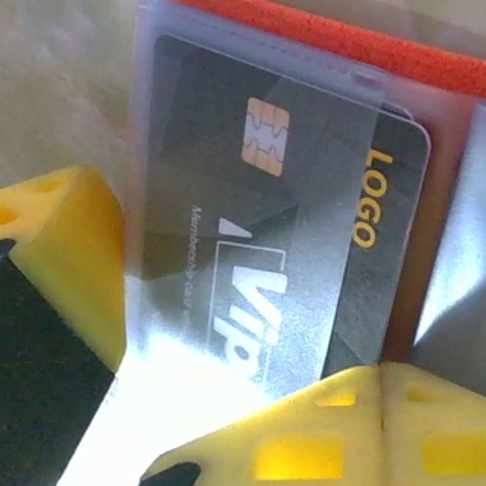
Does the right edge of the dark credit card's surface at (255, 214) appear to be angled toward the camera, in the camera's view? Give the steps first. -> Normal (right, down, forward): (-0.69, 0.33, -0.64)
Result: yep
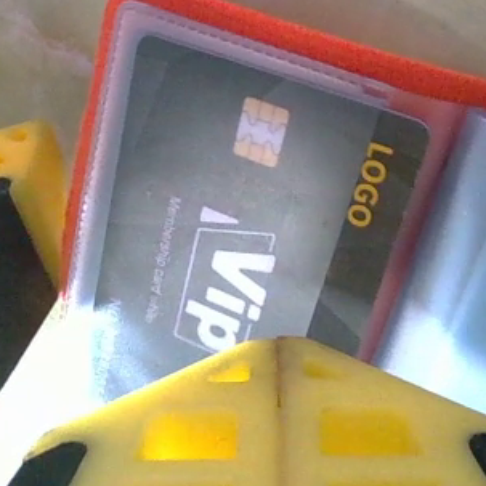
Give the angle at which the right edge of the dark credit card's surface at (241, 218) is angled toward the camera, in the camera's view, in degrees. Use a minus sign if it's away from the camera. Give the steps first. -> Normal (right, down, forward): (-0.43, 0.27, -0.86)
Result: 26
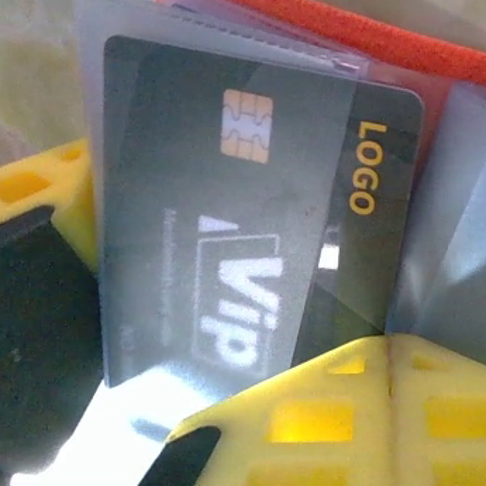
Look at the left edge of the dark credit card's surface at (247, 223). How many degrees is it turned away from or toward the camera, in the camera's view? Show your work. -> Normal (right, down, forward): (-0.46, 0.45, -0.77)
Result: away from the camera by 30 degrees
